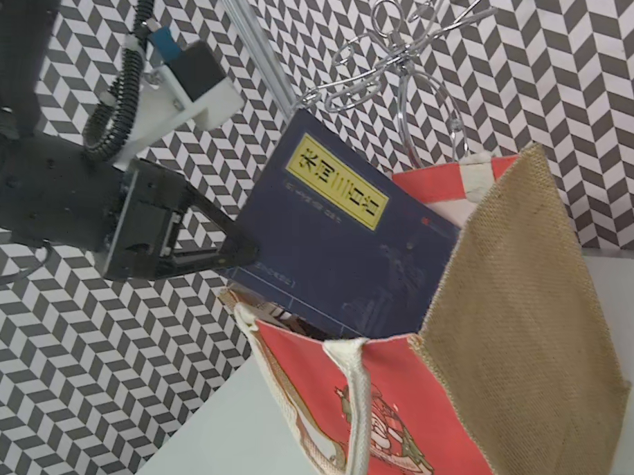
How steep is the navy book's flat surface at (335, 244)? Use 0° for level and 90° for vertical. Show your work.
Normal (right, down, forward): [0.46, 0.05, -0.89]
Up: [-0.46, -0.81, -0.36]
Result: 86 degrees

